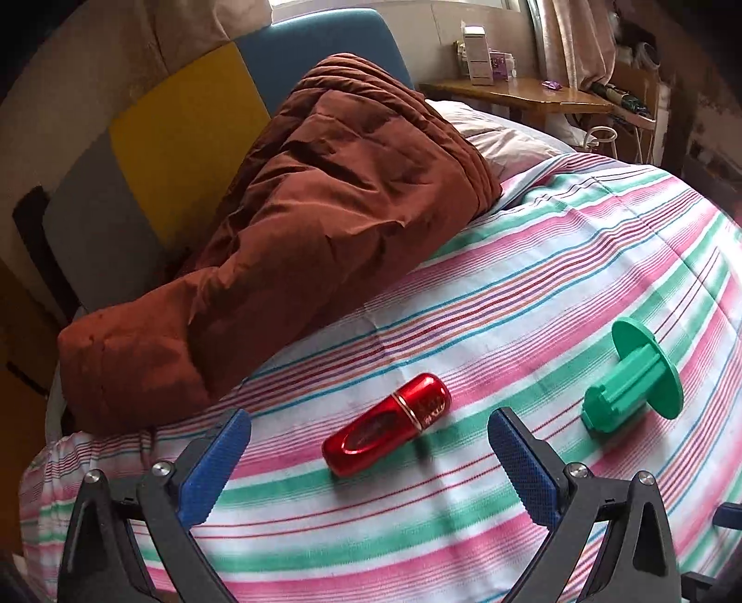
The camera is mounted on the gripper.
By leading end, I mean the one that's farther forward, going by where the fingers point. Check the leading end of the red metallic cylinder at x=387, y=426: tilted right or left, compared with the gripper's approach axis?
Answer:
right
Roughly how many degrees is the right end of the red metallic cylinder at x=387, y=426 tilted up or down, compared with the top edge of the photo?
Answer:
36 degrees up
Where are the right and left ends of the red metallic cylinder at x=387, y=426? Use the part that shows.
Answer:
x=443, y=383 and x=328, y=466
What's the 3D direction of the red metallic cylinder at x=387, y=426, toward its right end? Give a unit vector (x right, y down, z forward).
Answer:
[0.81, -0.56, 0.19]
